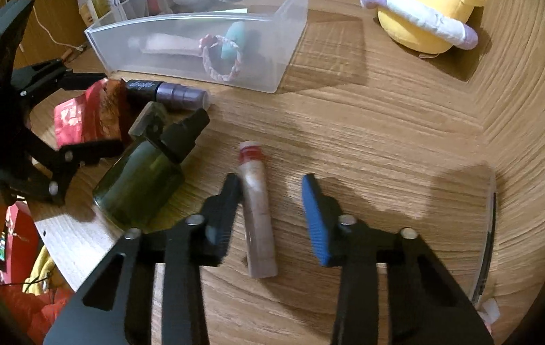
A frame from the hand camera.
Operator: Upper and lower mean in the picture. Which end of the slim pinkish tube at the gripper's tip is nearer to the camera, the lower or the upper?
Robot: the lower end
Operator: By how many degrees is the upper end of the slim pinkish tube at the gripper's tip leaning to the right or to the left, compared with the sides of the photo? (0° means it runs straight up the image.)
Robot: 6 degrees to the left
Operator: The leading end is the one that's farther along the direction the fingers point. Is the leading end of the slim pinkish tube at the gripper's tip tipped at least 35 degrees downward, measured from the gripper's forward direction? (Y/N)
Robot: N
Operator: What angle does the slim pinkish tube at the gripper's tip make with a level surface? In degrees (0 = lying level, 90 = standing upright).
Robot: 7 degrees
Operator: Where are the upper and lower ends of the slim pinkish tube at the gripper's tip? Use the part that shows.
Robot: column 250, row 141 and column 263, row 278
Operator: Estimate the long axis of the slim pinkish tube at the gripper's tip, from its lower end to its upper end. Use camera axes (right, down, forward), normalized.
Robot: (-0.12, -0.94, 0.31)
